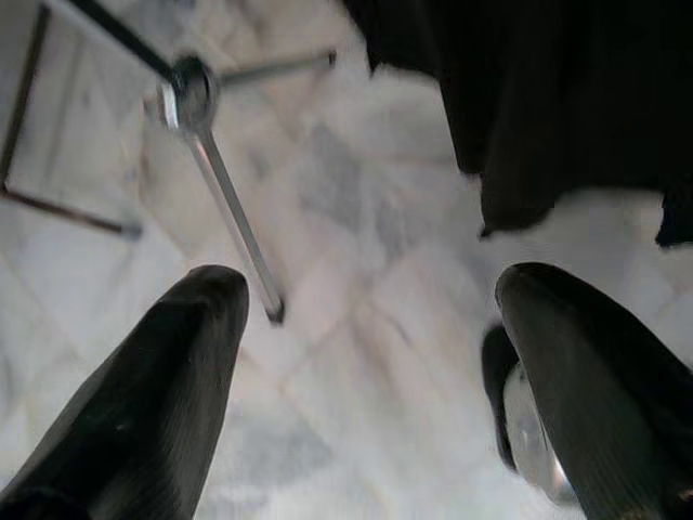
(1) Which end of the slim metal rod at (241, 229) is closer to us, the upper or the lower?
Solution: upper
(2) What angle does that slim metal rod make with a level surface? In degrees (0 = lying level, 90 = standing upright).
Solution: 59 deg
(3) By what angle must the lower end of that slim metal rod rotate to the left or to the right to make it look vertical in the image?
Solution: turn it left by 24 deg
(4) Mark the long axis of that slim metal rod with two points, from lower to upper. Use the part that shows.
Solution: (282, 321) and (198, 132)
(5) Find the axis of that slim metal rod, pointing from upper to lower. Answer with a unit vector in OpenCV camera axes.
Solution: (0.12, 0.62, 0.77)
